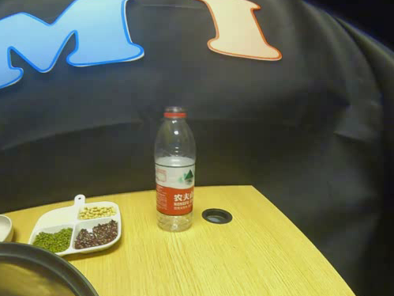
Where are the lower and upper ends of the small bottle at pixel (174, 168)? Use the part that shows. (174, 231) and (173, 107)
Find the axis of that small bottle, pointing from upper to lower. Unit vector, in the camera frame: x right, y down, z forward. [-0.03, 1.00, 0.04]
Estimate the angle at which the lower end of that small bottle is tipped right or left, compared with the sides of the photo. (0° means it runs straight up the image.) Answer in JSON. {"direction": "none", "degrees": 0}
